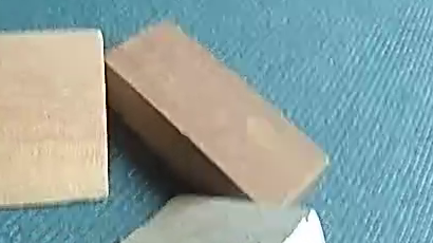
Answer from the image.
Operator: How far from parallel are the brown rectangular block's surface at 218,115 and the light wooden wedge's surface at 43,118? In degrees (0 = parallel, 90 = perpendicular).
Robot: 43 degrees.
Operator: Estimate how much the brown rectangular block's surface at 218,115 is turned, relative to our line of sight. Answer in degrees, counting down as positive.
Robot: -41
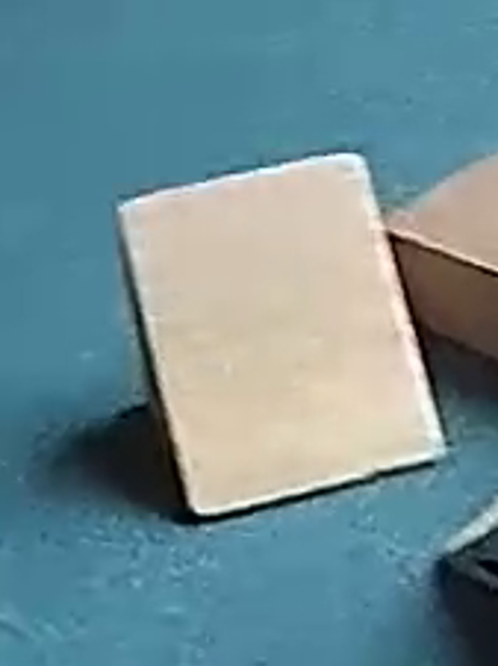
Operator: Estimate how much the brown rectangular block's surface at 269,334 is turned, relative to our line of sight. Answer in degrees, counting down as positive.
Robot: -15
